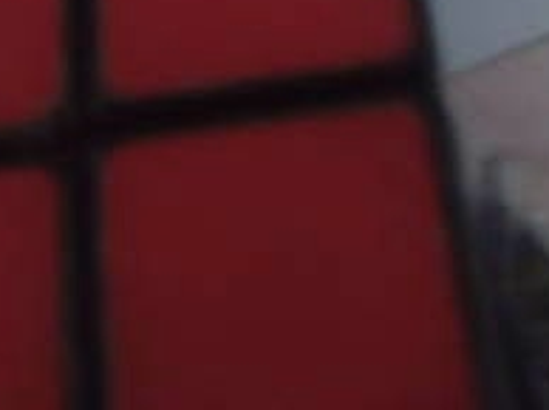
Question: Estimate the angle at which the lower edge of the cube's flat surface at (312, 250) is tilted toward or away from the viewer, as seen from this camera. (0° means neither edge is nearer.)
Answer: 7 degrees toward the viewer.

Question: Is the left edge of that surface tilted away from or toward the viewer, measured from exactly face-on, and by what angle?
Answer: 4 degrees away from the viewer.

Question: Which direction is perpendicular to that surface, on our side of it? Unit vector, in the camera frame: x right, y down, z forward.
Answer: (-0.10, -0.15, -0.98)

